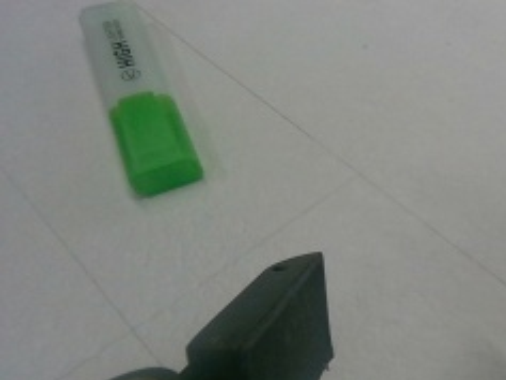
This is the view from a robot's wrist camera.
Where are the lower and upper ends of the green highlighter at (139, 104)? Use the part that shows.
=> (168, 191) and (103, 3)
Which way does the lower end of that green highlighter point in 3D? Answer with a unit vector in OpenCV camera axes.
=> (0.27, 0.63, -0.73)
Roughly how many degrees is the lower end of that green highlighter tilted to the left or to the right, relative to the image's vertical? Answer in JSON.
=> {"direction": "right", "degrees": 19}
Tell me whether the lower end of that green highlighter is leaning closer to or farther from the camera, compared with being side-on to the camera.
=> Closer
